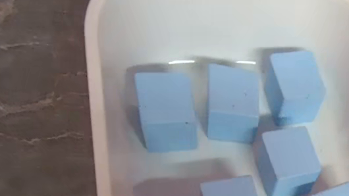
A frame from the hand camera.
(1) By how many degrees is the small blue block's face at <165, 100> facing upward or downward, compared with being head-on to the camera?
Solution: Upward by 33 degrees
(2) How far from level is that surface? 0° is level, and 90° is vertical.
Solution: 3 degrees
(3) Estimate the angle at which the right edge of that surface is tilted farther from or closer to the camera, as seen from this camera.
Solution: Closer to the camera by 5 degrees
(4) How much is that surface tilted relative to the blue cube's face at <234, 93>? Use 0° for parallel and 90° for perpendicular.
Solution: 0 degrees
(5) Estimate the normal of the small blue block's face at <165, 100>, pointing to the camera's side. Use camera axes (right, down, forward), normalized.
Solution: x=-0.06, y=-0.55, z=-0.83
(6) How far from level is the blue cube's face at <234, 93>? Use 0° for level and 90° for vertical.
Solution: 3 degrees
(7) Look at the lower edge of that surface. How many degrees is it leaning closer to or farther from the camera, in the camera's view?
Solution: Closer to the camera by 35 degrees
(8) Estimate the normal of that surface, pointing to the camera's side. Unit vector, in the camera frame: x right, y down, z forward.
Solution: x=-0.05, y=-0.56, z=-0.83
